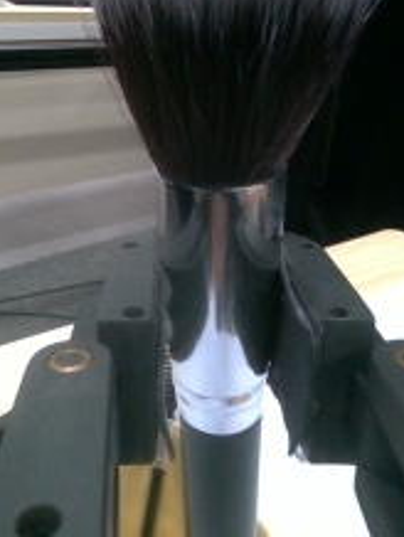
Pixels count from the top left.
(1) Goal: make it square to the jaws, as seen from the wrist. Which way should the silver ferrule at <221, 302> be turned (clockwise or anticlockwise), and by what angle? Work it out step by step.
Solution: Ends: lower <221, 435>; upper <221, 175>
Axis, upper to lower (right, down, forward): (0.01, 0.90, 0.43)
Fingers: (-0.07, -0.35, 0.93)
Result: turn it clockwise by 3°
